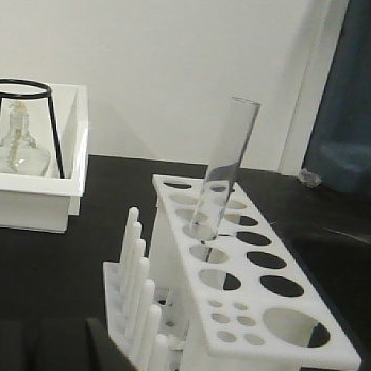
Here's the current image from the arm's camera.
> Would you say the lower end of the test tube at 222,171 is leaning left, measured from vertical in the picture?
Yes
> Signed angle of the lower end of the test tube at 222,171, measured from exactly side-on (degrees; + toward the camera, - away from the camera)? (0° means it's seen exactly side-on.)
-21
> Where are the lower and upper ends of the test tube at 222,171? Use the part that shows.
199,240 and 247,99
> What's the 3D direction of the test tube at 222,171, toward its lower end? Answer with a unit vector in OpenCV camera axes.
x=-0.25, y=0.89, z=0.39
